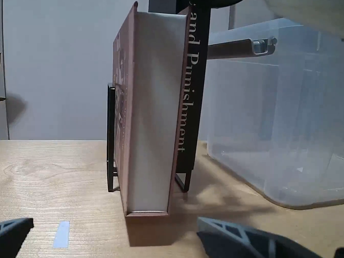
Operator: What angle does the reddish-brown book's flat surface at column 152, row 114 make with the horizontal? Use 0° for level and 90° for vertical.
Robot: 89°.
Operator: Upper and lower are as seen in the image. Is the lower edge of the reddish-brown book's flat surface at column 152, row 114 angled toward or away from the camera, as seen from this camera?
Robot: Away.
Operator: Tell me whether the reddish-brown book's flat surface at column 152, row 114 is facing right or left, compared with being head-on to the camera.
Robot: Right.
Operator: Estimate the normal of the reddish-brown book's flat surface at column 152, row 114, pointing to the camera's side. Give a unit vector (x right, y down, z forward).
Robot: x=0.26, y=0.22, z=-0.94
